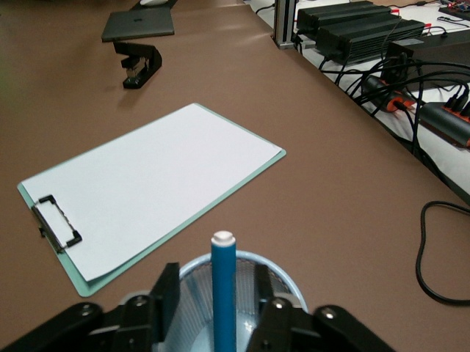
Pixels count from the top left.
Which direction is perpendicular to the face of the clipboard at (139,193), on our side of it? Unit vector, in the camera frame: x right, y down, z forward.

(-0.03, -0.74, -0.67)

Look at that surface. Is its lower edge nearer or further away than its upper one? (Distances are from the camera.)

nearer

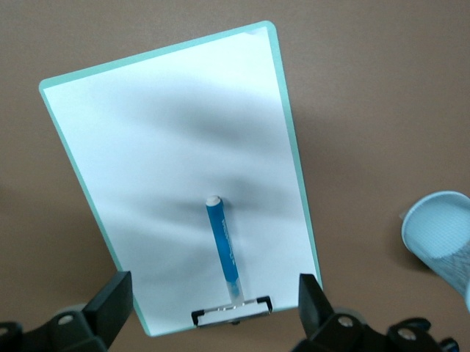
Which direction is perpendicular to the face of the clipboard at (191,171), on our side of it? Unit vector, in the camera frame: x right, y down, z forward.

(0.01, 0.29, -0.96)

